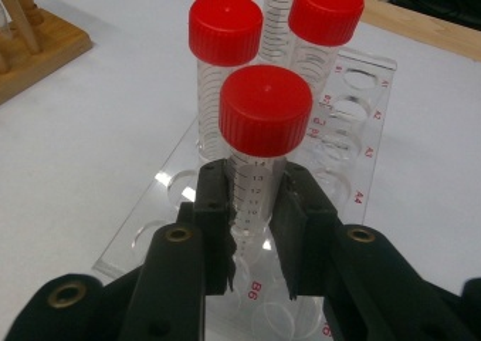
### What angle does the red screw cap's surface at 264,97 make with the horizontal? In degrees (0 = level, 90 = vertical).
1°.

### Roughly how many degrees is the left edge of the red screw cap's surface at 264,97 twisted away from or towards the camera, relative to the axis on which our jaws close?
0°.

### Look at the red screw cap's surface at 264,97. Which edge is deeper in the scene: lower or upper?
Upper.

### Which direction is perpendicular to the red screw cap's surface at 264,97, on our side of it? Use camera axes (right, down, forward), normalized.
[0.06, -0.56, -0.83]

